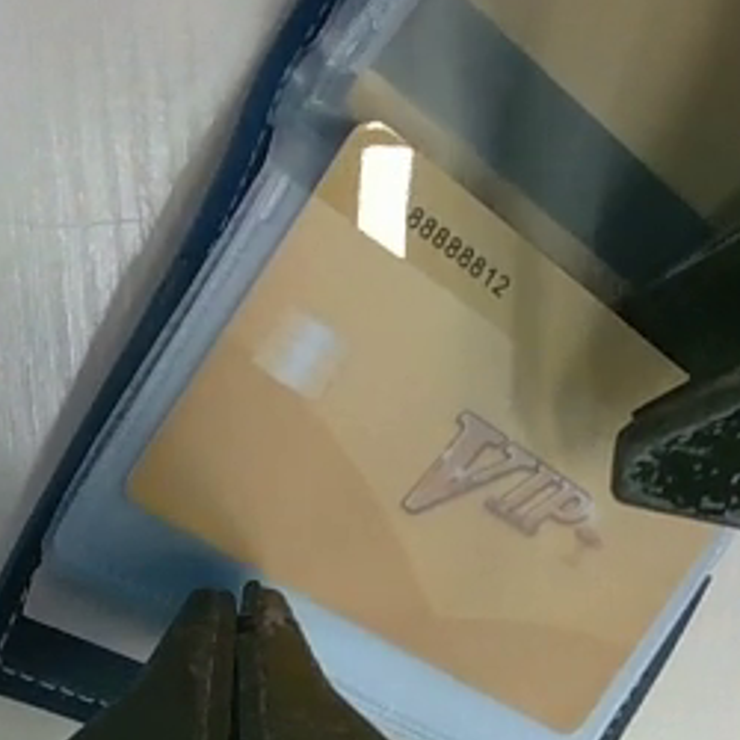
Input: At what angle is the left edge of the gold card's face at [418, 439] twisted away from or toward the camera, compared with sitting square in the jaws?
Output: Toward by 21°.
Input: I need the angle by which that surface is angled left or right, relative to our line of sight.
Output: Right by 30°.
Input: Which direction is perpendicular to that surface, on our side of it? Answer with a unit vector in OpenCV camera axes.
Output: [0.44, 0.21, -0.87]
